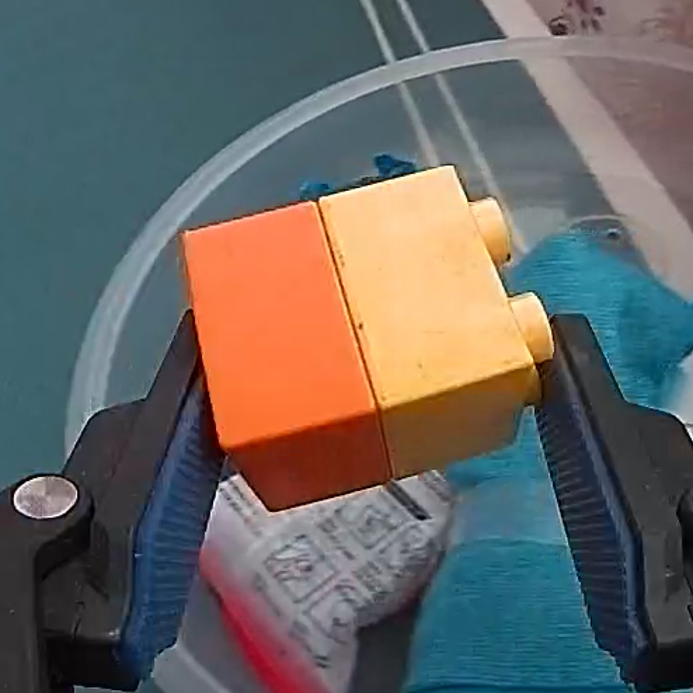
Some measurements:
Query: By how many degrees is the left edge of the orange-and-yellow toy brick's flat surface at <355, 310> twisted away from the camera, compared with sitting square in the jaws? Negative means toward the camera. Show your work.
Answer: Normal (right, down, forward): [-0.09, -0.43, -0.90]
Line between the fingertips: [1.00, 0.01, -0.04]
Result: 3
